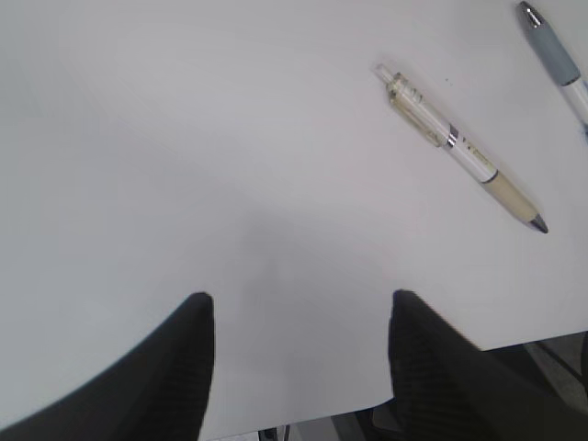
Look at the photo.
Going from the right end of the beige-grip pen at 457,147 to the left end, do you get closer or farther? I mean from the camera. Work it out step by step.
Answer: Ends: left 375,69; right 547,231
Axis, right to left (right, down, forward): (-0.76, -0.61, -0.23)
Result: Closer
